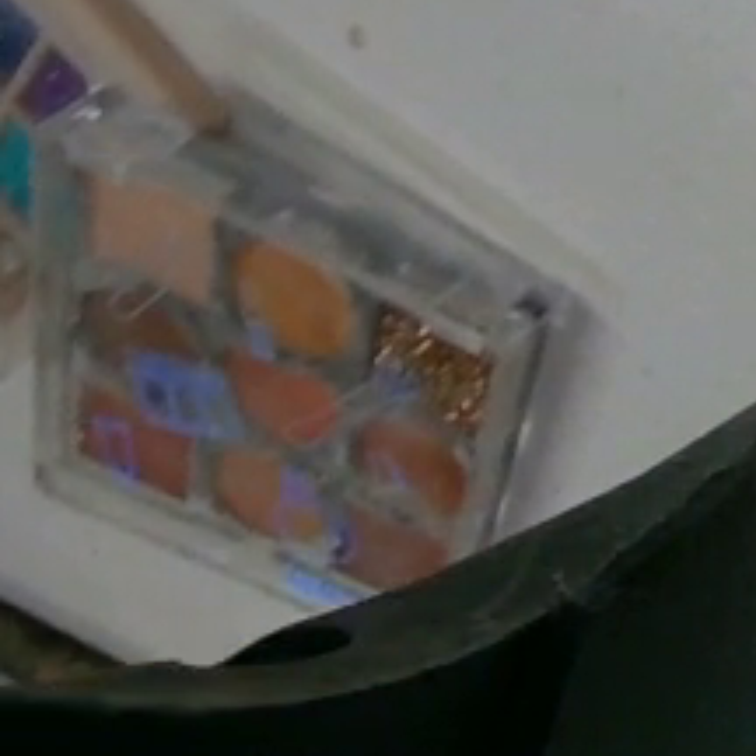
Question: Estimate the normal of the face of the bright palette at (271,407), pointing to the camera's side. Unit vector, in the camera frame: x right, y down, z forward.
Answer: (-0.53, 0.56, -0.63)

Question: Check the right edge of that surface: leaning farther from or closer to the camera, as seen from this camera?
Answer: closer

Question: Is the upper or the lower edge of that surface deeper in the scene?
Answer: lower

